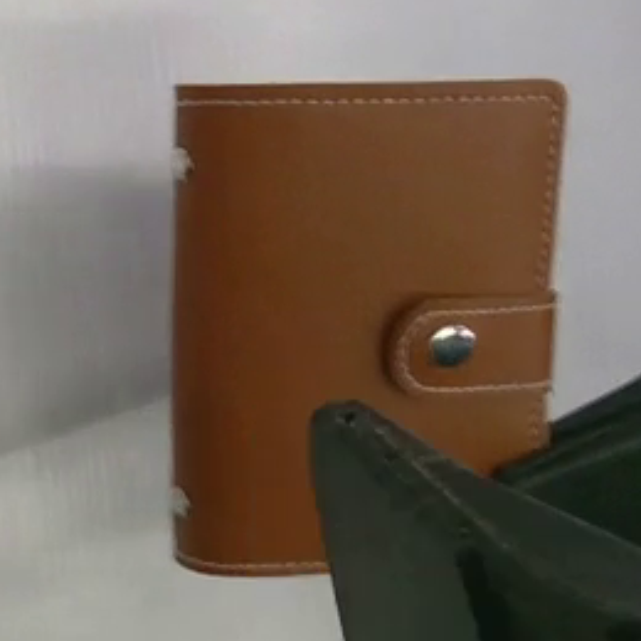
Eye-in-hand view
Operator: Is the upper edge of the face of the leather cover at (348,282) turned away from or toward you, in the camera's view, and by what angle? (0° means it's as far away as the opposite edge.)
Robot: 10 degrees toward
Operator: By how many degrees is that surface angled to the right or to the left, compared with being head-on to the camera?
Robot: 18 degrees right
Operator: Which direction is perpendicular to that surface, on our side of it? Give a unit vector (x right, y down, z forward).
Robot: x=0.28, y=0.21, z=-0.94
